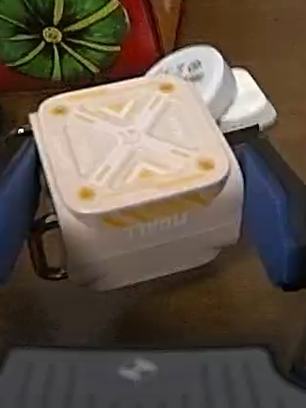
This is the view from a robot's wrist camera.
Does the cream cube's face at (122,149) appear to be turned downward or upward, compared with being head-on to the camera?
Up
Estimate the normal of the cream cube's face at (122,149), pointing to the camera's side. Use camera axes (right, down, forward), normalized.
x=-0.06, y=-0.66, z=-0.74
